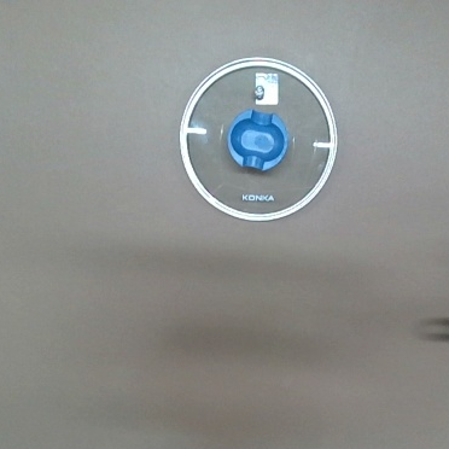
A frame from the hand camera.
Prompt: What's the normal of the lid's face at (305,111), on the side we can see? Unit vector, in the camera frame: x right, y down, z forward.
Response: x=-0.06, y=0.13, z=-0.99

